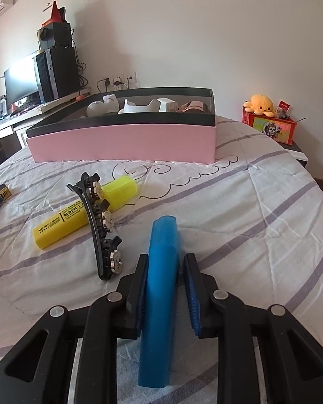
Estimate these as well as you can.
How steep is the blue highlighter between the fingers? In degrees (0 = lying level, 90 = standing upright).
3 degrees
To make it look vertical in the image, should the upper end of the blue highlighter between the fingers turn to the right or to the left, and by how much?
turn it to the left by 5 degrees
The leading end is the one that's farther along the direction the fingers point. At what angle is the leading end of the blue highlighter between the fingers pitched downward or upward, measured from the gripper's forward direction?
upward by 32 degrees
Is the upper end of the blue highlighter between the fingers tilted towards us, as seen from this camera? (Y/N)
N
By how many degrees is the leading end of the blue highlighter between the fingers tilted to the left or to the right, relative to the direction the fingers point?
to the right by 4 degrees
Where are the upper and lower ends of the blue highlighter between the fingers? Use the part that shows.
(166, 215) and (152, 388)
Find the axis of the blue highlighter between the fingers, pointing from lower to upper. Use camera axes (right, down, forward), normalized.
(0.08, -0.68, 0.73)
